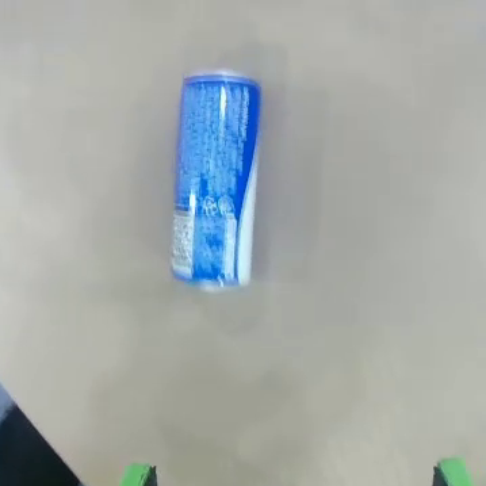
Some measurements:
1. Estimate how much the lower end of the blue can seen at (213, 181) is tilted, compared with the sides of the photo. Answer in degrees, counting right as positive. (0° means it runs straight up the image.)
-4
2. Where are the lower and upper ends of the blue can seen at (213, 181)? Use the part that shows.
(206, 288) and (222, 73)
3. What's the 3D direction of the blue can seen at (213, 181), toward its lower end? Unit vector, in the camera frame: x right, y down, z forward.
(-0.07, 0.99, 0.07)
